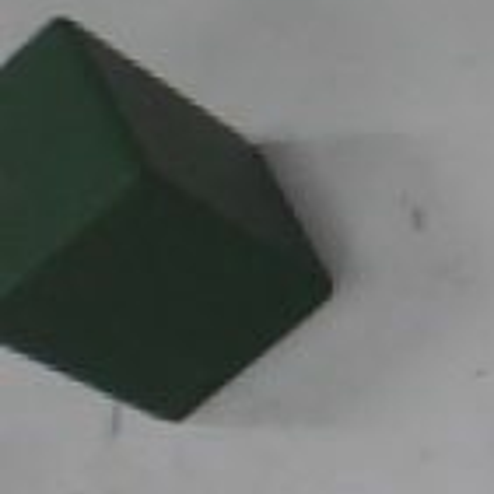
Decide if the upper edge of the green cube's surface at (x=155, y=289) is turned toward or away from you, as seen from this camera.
Toward
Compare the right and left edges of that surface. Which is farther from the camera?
Right
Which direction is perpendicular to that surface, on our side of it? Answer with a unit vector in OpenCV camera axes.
x=0.28, y=0.64, z=-0.71
